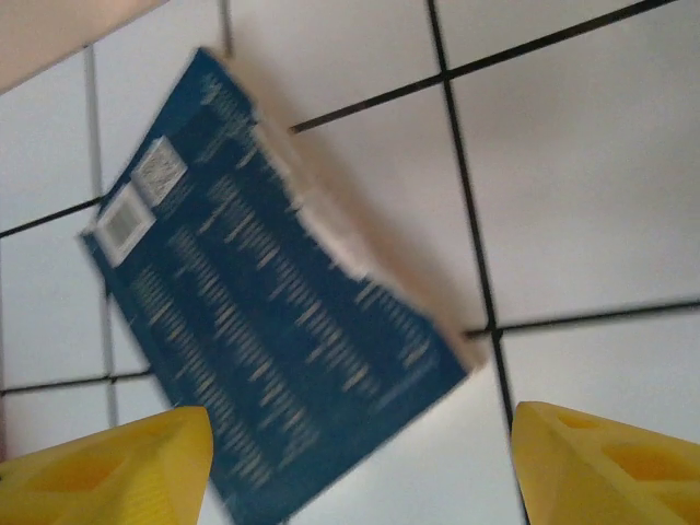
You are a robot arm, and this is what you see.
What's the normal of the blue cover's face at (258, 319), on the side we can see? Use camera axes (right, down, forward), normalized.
[-0.40, -0.07, -0.91]
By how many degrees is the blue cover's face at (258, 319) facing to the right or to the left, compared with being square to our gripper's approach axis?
26 deg to the left.
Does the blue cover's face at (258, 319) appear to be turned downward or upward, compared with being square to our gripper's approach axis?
Upward.
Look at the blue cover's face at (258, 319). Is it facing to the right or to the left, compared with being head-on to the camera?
To the left.
